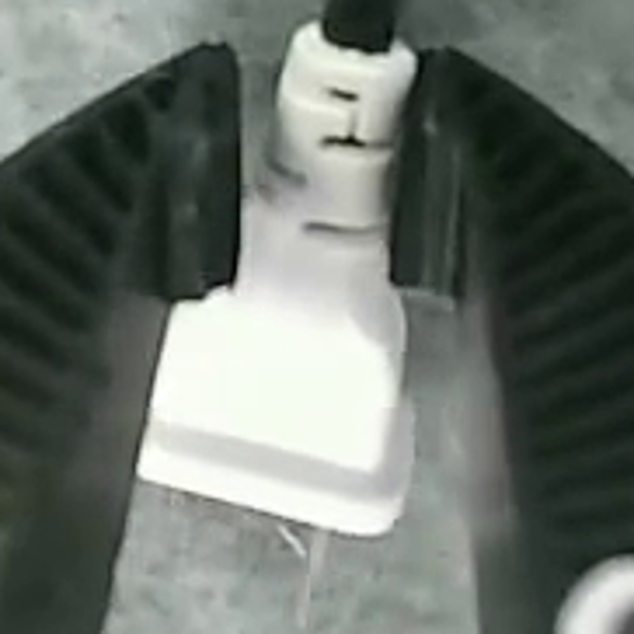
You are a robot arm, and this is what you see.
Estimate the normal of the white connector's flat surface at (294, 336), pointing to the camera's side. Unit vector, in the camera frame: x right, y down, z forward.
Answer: x=-0.21, y=0.53, z=-0.82
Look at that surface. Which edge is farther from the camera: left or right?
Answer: Left
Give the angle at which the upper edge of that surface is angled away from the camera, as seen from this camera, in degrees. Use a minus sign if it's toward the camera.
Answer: -34
